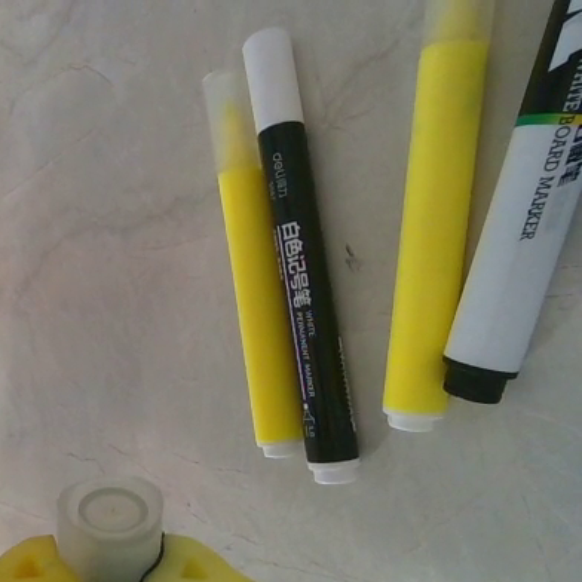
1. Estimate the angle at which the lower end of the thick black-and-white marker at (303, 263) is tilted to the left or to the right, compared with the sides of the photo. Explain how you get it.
Ends: lower (337, 482); upper (264, 30)
Result: right by 9 degrees
